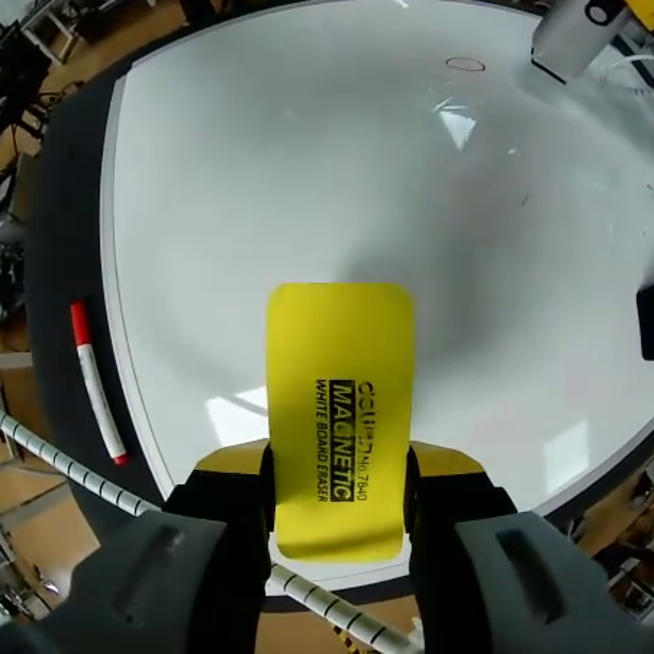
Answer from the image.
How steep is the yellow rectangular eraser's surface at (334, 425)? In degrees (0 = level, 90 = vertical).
3°
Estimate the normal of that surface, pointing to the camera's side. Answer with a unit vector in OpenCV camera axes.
[-0.02, -0.06, -1.00]
